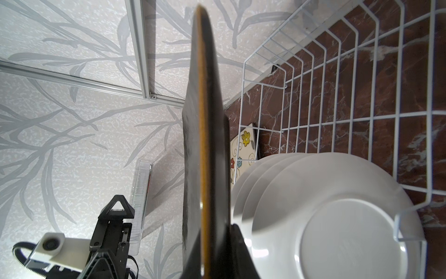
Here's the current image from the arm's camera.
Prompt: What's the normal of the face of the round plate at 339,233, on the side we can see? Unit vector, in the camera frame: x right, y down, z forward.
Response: [0.02, -0.08, -1.00]

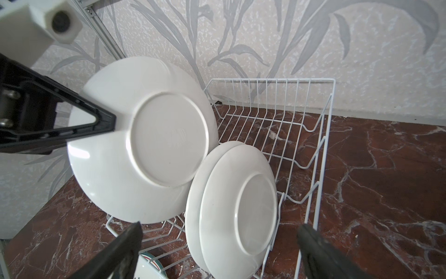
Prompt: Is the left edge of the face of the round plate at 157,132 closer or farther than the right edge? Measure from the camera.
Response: Closer.

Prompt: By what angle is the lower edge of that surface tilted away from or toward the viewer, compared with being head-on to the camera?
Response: 4 degrees toward the viewer.

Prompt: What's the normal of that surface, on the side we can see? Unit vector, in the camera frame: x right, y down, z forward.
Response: [0.67, -0.03, -0.75]

